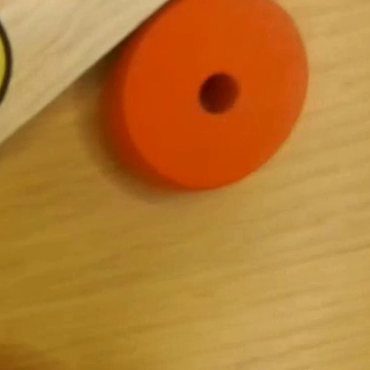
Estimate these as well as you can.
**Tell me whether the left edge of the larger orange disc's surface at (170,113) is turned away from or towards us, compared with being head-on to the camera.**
Towards us

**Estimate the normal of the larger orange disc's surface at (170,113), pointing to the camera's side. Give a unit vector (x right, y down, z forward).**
[0.41, 0.13, -0.90]

